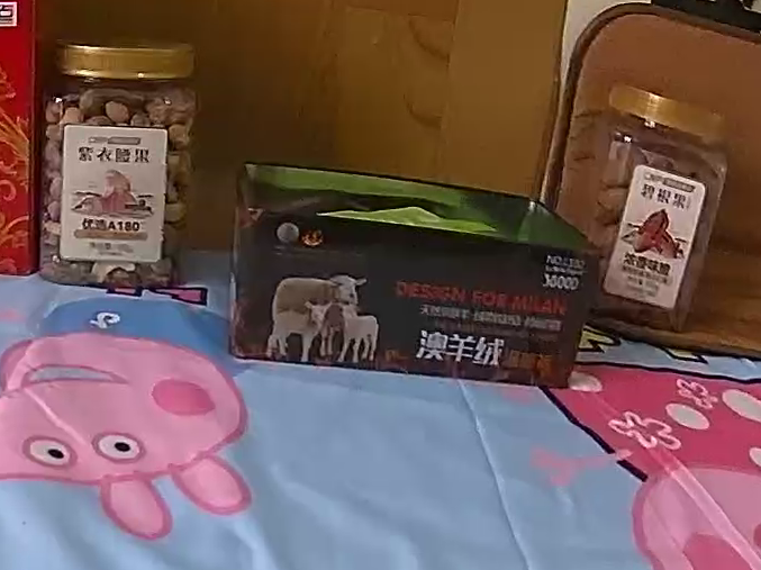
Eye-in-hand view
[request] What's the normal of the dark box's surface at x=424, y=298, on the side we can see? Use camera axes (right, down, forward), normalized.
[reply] x=0.17, y=0.33, z=-0.93
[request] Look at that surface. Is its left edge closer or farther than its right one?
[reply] closer
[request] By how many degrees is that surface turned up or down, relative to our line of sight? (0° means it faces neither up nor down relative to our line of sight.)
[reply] 21° down
